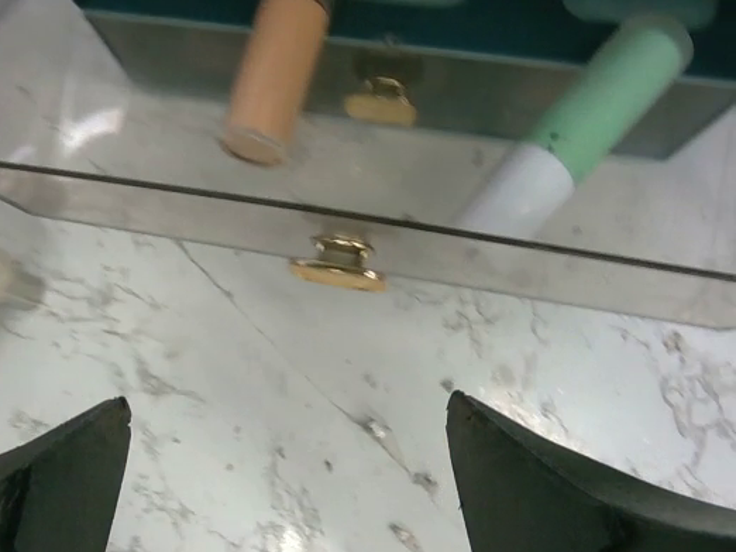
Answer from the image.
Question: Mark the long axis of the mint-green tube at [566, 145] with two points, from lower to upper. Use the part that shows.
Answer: [480, 243] and [676, 20]

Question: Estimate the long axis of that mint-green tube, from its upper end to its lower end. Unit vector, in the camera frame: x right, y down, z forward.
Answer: x=-0.65, y=0.74, z=-0.15

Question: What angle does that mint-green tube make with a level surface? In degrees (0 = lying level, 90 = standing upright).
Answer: 1 degree.

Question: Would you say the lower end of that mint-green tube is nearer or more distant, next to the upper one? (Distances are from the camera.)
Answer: Nearer.

